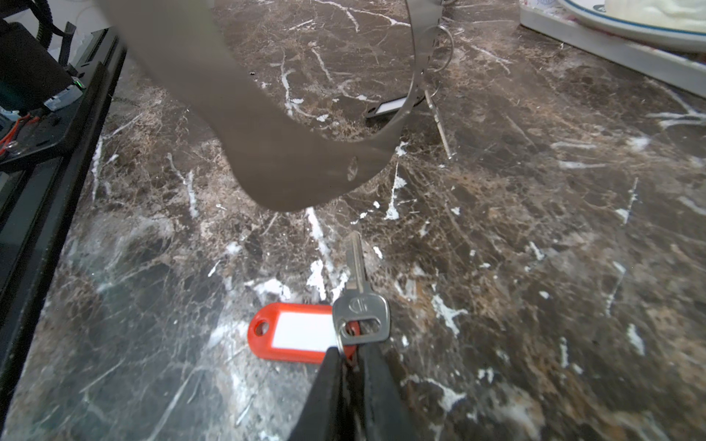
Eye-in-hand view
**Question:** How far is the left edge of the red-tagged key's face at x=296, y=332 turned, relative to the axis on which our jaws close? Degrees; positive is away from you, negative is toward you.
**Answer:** 7

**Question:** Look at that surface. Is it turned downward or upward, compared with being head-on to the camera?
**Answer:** Up.

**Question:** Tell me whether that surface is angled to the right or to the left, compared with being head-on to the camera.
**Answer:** Left.

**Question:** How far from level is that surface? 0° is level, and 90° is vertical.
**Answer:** 3 degrees.

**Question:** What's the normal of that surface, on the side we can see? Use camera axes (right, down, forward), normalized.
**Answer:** [-0.11, -0.63, -0.77]

